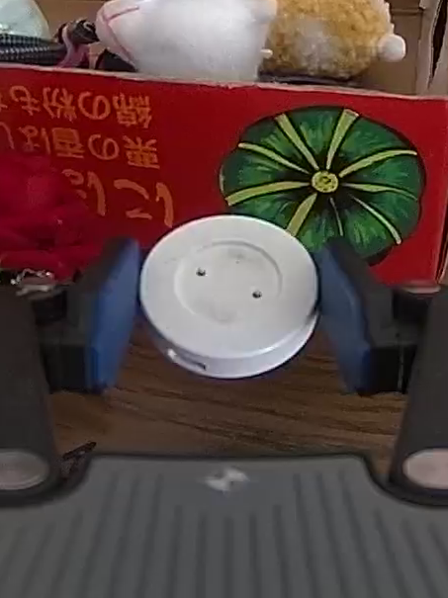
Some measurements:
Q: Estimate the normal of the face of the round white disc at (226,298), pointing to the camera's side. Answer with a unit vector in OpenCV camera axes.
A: (-0.06, -0.48, -0.88)
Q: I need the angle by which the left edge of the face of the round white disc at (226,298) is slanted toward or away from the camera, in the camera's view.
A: Away by 4 degrees.
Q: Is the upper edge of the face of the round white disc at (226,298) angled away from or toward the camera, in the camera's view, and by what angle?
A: Away by 29 degrees.
